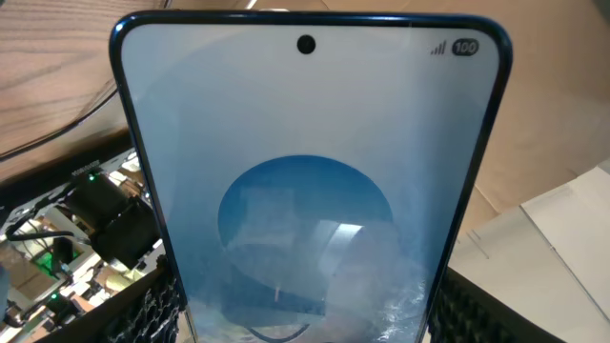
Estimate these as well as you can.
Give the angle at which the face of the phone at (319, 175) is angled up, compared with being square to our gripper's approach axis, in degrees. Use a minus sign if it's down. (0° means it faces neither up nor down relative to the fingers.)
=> -3
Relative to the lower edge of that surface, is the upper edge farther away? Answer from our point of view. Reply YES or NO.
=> NO
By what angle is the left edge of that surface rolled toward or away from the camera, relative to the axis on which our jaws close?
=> 4° away from the camera
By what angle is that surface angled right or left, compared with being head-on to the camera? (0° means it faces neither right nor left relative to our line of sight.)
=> 3° left
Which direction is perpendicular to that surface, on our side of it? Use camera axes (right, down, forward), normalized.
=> x=-0.08, y=0.49, z=-0.87
